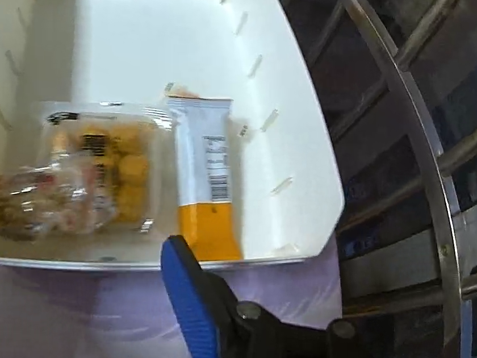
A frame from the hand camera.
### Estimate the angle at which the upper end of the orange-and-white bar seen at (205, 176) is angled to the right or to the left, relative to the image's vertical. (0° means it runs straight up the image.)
3° to the left

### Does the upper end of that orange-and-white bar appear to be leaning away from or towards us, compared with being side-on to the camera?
away from us

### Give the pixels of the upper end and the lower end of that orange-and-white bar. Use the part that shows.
(198, 91) and (208, 261)

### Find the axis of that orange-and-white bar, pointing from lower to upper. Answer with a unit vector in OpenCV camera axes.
(-0.09, -0.98, 0.19)

